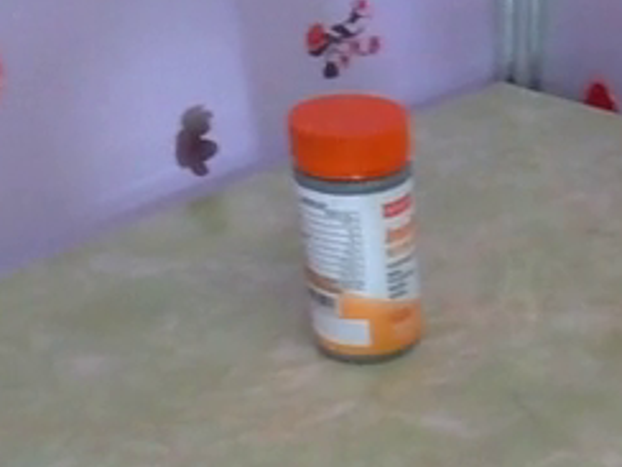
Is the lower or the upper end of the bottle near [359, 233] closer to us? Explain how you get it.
Ends: upper [348, 95]; lower [370, 361]
Axis, lower to upper (right, down, forward): [-0.08, -0.92, -0.38]
Result: upper
